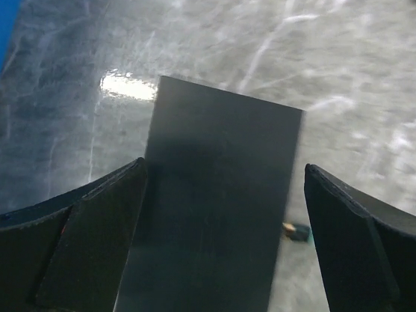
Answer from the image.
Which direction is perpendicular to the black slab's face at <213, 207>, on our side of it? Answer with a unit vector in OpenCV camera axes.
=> x=0.23, y=0.07, z=-0.97
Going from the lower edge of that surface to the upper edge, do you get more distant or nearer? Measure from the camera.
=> Nearer.
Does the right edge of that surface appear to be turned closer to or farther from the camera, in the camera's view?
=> Farther.
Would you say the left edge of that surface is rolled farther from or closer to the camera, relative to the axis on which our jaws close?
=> Closer.
